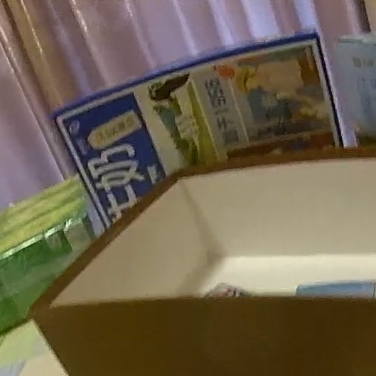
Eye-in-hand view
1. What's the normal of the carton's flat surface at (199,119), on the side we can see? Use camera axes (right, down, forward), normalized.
[-0.16, 0.37, -0.91]
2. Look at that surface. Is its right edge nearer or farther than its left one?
Nearer
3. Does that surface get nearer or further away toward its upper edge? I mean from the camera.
Nearer
